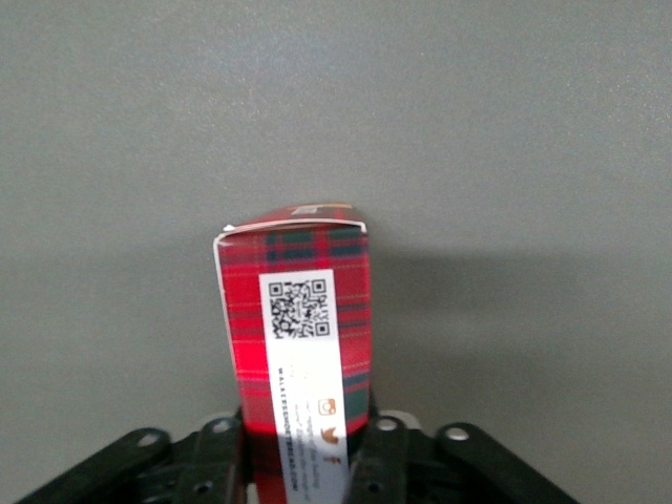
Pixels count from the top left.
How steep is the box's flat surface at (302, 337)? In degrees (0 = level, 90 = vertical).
5 deg
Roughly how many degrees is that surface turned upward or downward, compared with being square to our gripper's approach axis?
5 deg down
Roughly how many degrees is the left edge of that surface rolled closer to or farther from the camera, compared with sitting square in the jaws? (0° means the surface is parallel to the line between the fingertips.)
3 deg farther
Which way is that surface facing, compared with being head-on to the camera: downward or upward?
down
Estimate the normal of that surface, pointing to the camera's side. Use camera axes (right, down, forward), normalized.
(-0.06, 0.24, -0.97)
